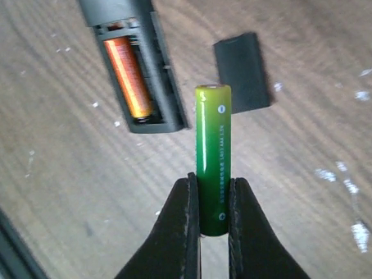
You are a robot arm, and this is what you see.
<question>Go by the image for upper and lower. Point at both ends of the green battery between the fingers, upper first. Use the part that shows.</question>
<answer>211,85 and 215,235</answer>
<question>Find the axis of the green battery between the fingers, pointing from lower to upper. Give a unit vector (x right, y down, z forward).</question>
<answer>[-0.04, -0.98, -0.21]</answer>
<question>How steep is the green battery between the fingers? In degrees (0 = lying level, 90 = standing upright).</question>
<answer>2°</answer>
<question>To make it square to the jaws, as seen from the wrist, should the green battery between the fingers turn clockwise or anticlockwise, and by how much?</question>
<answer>Turn it clockwise by 2°</answer>
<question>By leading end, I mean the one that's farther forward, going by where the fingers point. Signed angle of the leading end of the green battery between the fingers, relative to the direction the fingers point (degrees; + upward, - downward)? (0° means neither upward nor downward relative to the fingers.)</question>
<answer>67</answer>
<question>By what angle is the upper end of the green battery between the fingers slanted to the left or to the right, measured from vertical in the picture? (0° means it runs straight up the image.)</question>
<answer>Left by 1°</answer>
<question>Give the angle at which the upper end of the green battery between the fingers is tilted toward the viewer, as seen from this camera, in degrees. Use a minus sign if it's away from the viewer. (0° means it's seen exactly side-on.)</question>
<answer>16</answer>
